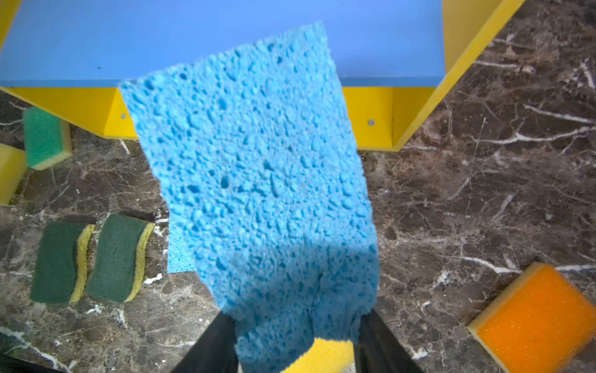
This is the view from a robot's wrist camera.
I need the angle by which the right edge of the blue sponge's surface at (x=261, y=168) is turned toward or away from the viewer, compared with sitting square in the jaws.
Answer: Away by 12°
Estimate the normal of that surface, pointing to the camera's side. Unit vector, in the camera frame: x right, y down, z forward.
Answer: x=0.23, y=0.08, z=-0.97
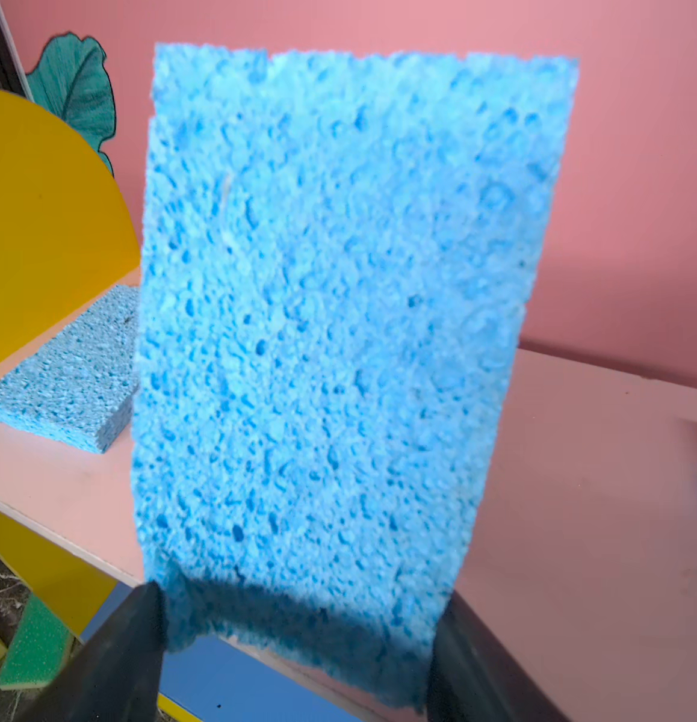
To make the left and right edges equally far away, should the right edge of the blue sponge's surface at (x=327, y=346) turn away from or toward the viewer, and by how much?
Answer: Turn it away from the viewer by 8°
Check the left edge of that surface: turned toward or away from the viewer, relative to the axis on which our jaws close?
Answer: Away
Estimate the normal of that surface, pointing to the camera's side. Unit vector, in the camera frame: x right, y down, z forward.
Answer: x=-0.09, y=0.17, z=-0.98
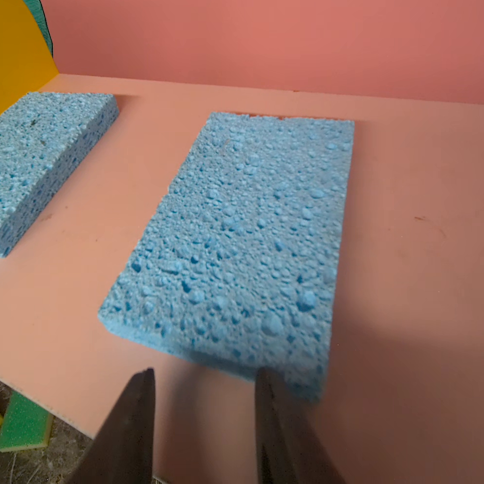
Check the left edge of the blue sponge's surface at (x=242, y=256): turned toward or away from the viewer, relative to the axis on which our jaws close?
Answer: Away
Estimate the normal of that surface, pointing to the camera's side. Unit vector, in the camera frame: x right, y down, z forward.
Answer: x=-0.07, y=-0.61, z=-0.79
